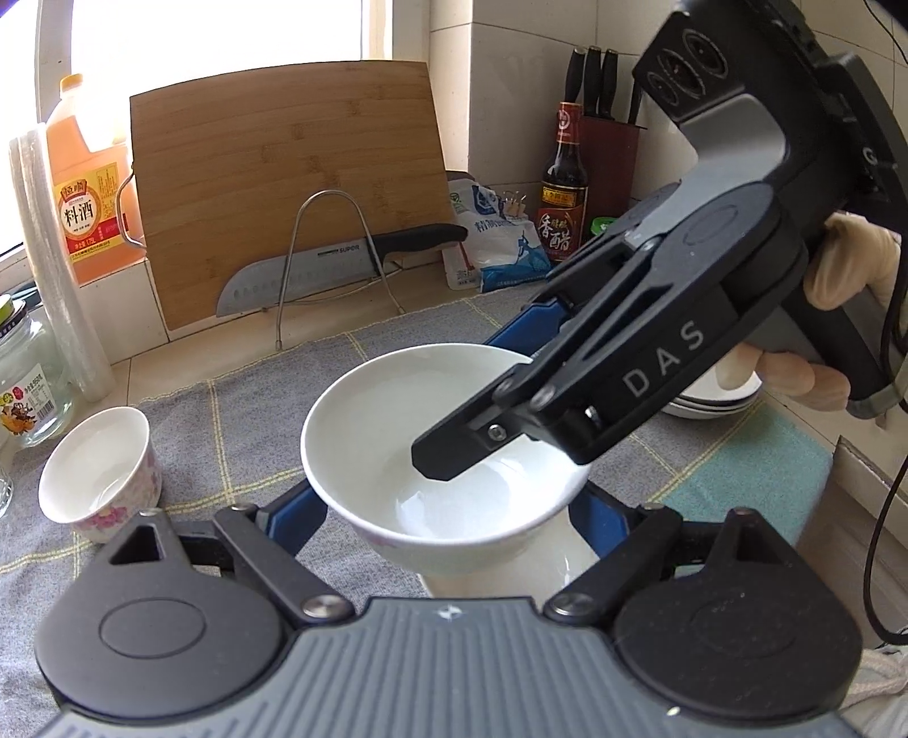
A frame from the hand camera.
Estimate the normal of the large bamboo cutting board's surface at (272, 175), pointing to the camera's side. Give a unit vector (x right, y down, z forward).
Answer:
x=0.58, y=0.20, z=-0.79
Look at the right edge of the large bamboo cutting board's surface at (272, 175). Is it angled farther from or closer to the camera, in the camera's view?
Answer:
Farther from the camera.
